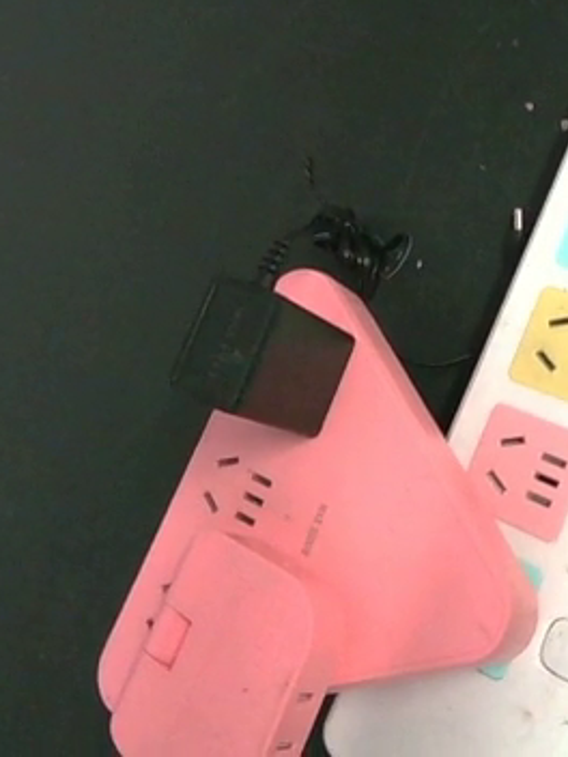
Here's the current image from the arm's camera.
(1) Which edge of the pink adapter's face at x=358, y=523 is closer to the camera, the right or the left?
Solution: right
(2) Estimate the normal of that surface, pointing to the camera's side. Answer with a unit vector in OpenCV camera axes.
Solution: (-0.47, -0.24, -0.85)
